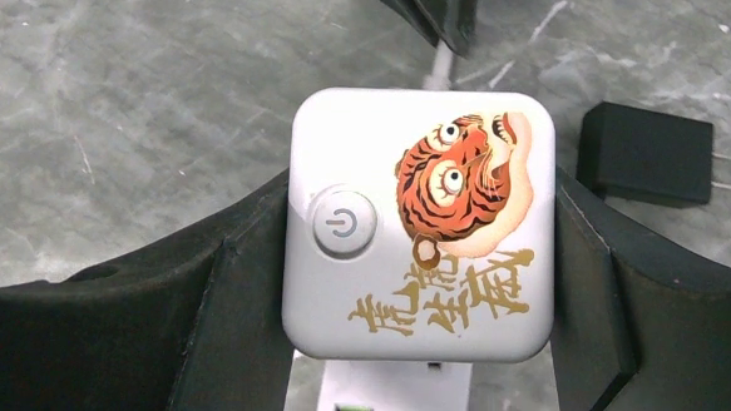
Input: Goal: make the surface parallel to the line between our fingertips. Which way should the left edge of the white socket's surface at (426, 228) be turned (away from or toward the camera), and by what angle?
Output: turn it 1 deg away from the camera
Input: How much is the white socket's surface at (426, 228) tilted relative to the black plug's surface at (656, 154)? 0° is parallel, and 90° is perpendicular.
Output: 10 deg
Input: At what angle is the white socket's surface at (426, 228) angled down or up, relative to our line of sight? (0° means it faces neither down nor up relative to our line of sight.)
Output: 6 deg down
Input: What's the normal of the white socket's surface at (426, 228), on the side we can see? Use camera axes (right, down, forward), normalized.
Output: x=-0.15, y=0.06, z=-0.99
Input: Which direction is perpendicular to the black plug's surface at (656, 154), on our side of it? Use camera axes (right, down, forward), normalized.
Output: x=-0.03, y=-0.07, z=-1.00
